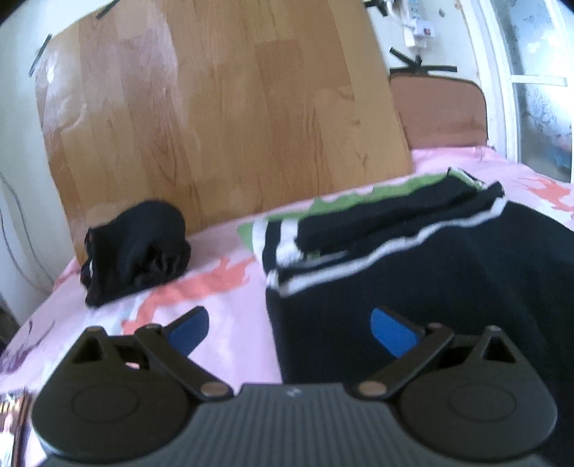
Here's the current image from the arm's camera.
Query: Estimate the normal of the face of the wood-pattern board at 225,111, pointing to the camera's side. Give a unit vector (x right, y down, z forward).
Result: x=0.17, y=0.34, z=-0.92
